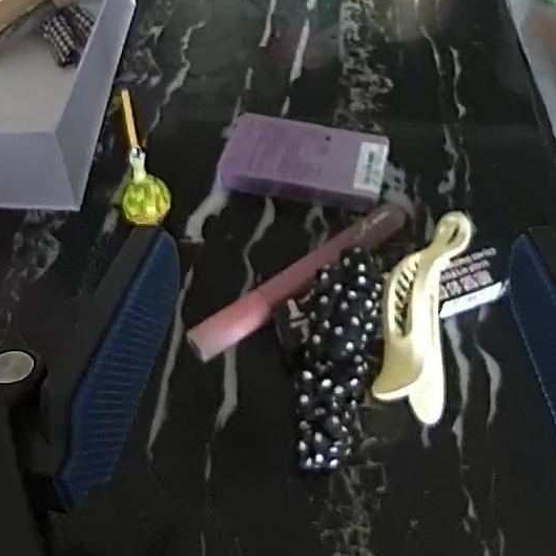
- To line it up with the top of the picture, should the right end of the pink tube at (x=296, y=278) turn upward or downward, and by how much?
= Turn it downward by 36°.
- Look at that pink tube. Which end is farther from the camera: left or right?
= The right end.
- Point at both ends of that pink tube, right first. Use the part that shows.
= (x=398, y=203) and (x=193, y=349)
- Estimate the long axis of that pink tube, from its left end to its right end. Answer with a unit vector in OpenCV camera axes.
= x=0.76, y=-0.54, z=0.35
